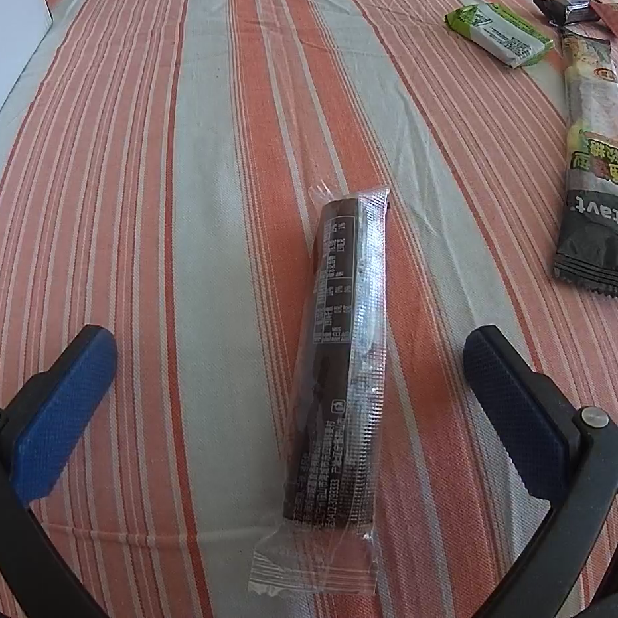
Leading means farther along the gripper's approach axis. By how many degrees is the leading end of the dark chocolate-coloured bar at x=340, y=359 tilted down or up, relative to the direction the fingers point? up by 42°
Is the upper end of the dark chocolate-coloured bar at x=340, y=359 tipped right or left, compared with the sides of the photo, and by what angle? right by 4°
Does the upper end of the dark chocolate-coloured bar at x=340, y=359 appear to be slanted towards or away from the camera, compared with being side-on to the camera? away from the camera
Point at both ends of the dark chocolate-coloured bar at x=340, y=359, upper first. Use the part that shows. x=349, y=186 and x=323, y=528
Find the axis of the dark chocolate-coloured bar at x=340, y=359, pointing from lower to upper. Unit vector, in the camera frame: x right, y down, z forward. x=0.09, y=-0.94, z=0.32
